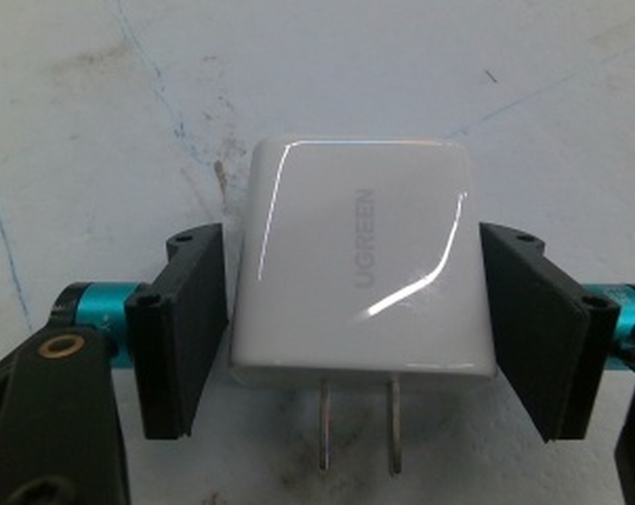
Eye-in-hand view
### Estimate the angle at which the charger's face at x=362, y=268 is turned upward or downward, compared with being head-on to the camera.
21° up.

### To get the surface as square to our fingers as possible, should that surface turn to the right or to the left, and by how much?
0°.

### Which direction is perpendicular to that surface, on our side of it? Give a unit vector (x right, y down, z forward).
[0.02, -0.38, -0.92]

